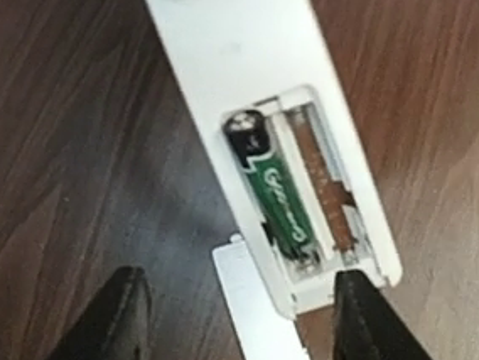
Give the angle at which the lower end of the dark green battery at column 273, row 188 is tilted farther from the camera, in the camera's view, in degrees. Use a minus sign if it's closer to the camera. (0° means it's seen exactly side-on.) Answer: 32
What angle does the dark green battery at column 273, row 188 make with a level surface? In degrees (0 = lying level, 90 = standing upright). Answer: 46 deg.
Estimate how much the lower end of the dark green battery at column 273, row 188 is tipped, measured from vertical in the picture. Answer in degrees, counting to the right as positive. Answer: 25
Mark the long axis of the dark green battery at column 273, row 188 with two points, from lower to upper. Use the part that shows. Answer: column 307, row 263 and column 239, row 113
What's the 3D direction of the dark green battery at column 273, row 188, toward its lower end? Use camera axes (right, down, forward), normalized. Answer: (0.37, 0.79, 0.49)
